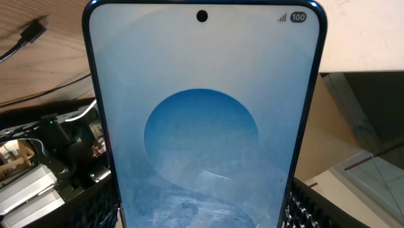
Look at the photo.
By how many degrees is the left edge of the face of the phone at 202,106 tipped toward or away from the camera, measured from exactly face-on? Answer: 1° away from the camera.
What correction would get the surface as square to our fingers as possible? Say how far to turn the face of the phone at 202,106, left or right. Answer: Turn it 1° right.
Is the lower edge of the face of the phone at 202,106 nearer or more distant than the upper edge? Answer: More distant.
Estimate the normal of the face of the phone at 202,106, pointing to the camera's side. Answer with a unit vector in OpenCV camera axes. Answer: [-0.03, 0.37, -0.93]
